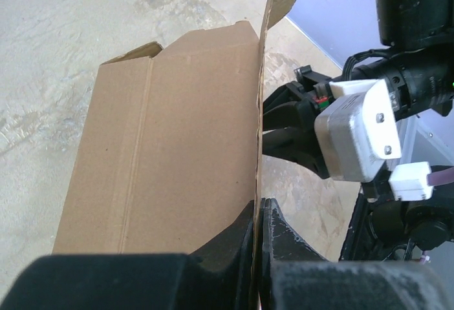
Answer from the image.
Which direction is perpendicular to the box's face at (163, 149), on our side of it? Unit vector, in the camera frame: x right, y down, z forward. [-0.46, -0.33, -0.82]
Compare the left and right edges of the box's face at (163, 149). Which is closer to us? the right edge
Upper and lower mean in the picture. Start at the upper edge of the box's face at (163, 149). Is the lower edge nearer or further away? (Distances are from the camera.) nearer
